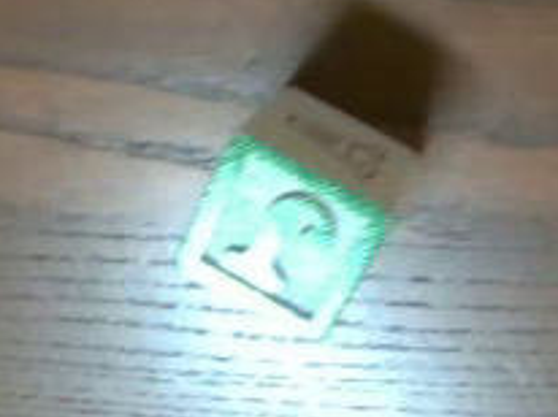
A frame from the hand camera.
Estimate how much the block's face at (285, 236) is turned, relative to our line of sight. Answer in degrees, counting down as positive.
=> 25
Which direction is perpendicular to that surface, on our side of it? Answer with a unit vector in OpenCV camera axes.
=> (-0.30, 0.38, -0.88)
